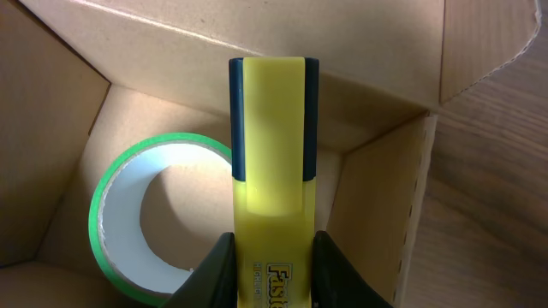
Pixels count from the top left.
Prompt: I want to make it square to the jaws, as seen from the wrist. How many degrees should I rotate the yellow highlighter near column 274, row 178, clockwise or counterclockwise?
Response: Turn it clockwise by 1 degree.

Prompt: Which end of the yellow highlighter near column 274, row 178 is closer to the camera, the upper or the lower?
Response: The upper end.

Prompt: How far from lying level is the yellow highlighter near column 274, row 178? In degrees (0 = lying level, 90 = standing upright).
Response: 18 degrees.

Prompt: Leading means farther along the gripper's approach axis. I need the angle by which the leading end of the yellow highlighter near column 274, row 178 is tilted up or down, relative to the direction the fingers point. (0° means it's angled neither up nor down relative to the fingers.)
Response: Up by 74 degrees.

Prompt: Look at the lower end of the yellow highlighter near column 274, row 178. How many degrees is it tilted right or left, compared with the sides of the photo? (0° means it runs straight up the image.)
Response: Right by 1 degree.

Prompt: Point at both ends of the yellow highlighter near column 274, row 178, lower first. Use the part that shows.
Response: column 276, row 307 and column 272, row 57

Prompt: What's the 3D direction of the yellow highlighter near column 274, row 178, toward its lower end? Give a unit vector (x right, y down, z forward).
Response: (0.01, 0.99, 0.15)

